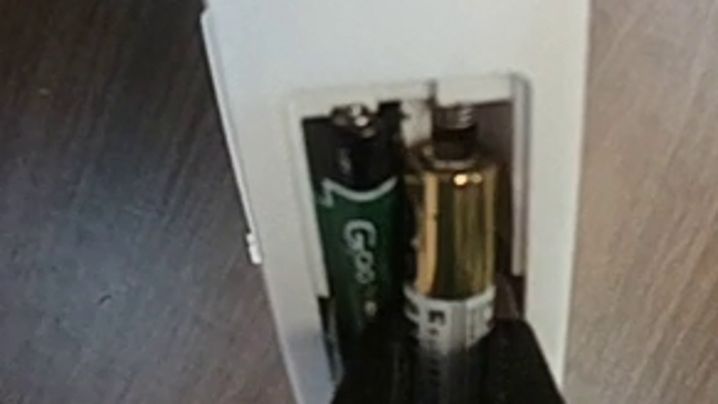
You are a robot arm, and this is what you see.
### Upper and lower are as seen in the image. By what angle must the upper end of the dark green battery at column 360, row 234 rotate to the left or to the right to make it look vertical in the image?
Turn it 3° to the left.

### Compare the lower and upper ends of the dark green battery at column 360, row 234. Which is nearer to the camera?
The upper end.

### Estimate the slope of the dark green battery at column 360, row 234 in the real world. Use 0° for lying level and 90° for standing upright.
23°.

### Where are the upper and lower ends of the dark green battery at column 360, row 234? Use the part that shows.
column 367, row 107 and column 354, row 361

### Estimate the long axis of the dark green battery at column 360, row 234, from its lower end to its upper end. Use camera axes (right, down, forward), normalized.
x=0.04, y=-0.73, z=-0.68

